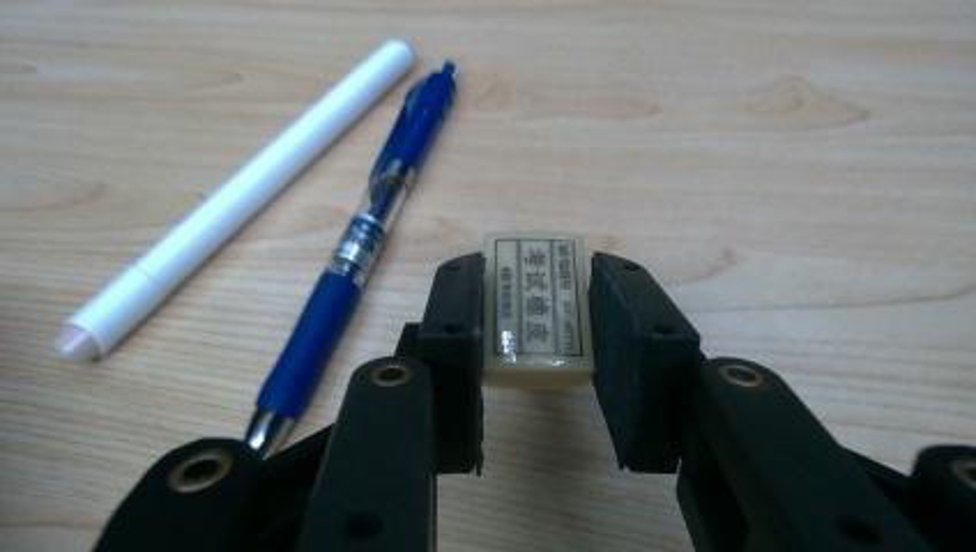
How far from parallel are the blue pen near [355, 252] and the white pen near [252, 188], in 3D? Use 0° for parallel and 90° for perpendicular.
19°
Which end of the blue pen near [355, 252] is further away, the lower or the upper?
upper
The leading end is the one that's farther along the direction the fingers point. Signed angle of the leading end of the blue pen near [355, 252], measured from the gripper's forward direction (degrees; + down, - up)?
-43
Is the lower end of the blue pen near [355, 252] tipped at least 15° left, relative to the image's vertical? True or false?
true
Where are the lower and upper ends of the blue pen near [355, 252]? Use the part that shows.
[259, 453] and [446, 61]
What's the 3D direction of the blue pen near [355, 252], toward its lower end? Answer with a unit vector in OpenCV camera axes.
x=-0.27, y=0.84, z=-0.47
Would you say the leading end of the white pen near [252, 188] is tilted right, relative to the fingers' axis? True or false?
true
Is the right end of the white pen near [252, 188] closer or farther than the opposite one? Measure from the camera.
farther
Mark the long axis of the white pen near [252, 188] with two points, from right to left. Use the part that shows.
[407, 45] and [70, 357]
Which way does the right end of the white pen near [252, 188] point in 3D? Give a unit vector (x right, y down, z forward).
x=0.56, y=-0.74, z=0.37
